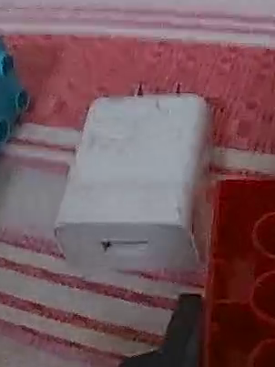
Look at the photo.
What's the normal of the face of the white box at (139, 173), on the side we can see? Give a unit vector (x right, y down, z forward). (-0.25, -0.63, -0.74)
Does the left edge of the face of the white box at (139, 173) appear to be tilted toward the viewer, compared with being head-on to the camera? No.
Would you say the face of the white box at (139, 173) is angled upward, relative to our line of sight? Yes.
